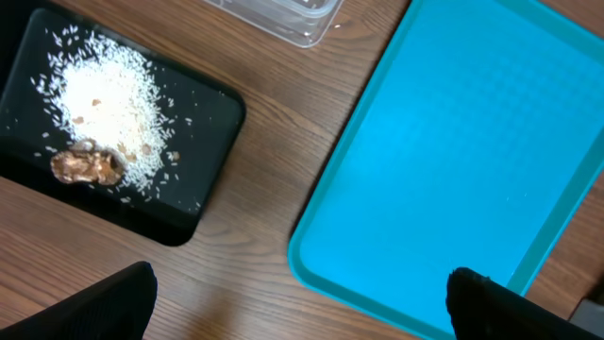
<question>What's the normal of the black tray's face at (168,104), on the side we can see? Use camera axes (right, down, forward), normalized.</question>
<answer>x=0.06, y=0.15, z=-0.99</answer>
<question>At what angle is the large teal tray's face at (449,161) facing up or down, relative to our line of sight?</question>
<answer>down by 8 deg</answer>
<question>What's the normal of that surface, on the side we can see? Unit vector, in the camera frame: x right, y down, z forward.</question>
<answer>x=0.04, y=0.14, z=-0.99</answer>
